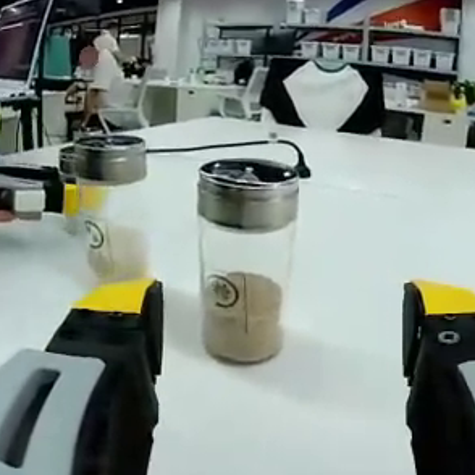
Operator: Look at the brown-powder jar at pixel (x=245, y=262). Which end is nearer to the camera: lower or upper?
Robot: Upper
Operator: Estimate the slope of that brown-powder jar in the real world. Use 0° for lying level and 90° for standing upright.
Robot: 88 degrees
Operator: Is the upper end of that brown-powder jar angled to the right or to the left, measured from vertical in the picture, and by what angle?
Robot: 4 degrees right
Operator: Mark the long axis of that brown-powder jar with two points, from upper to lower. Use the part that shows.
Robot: (x=252, y=158) and (x=239, y=364)
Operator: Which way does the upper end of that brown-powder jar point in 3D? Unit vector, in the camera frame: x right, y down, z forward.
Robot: [0.06, -0.90, -0.43]
